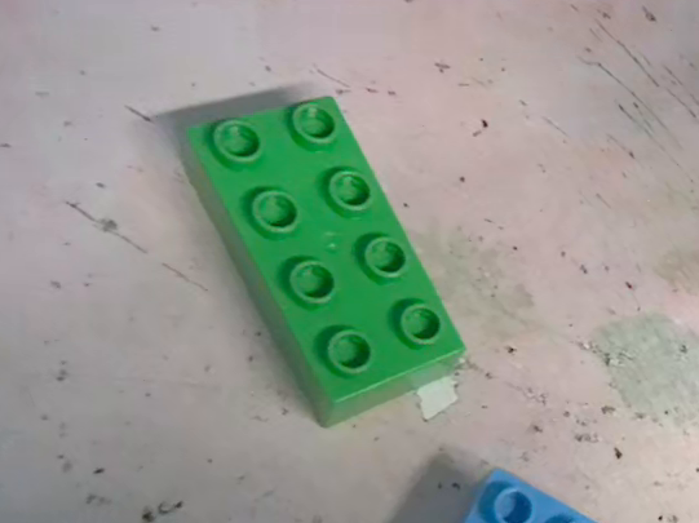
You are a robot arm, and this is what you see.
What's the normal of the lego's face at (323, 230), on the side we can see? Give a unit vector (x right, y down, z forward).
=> x=0.08, y=-0.38, z=-0.92
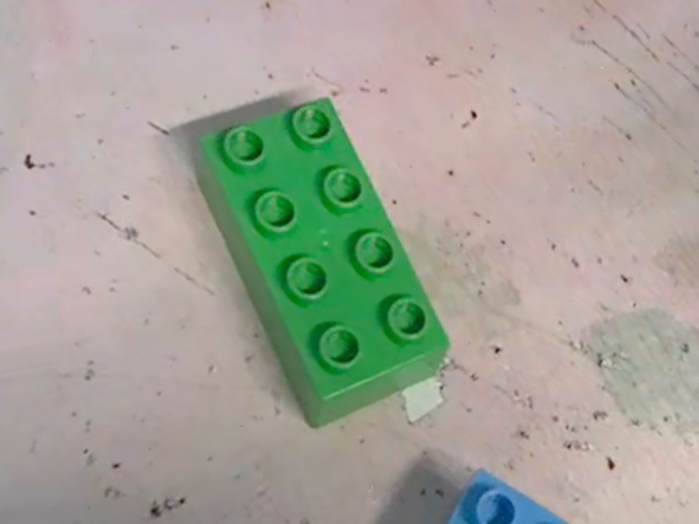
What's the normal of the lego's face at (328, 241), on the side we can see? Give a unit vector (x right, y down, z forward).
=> x=0.09, y=-0.39, z=-0.91
